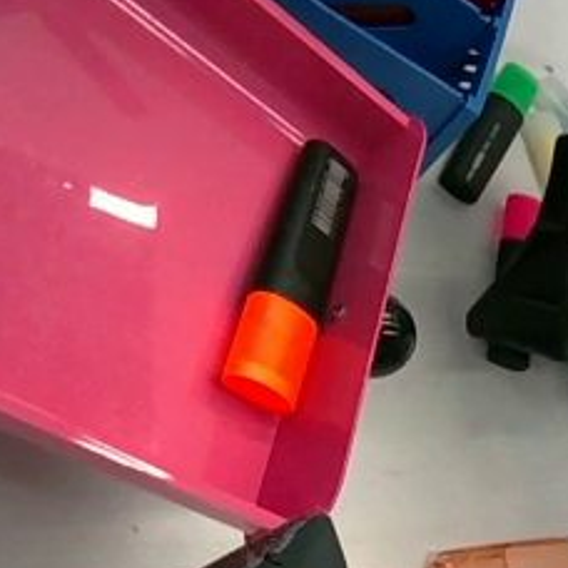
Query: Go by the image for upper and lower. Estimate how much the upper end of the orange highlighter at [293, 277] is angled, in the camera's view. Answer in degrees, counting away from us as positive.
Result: 36
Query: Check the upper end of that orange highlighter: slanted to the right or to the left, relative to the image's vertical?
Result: Right.
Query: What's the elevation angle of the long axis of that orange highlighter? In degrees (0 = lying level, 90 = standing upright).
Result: 2 degrees.
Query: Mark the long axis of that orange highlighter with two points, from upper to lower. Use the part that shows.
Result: [335, 146] and [252, 406]
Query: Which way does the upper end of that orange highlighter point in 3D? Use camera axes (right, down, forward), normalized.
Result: [0.26, -0.78, 0.57]
